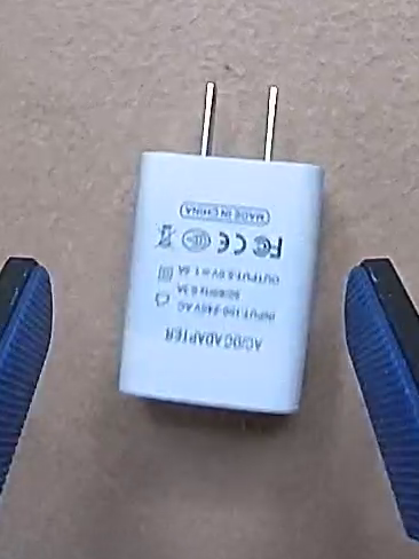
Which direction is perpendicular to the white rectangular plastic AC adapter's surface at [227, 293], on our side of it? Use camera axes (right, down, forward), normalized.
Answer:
(-0.13, 0.02, -0.99)
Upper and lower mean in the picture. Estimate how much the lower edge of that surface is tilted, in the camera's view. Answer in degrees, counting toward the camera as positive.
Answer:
-3
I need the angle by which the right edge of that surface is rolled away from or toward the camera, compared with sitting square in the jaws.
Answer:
Toward by 9°
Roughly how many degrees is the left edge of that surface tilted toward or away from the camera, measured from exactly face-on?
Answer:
Away by 6°
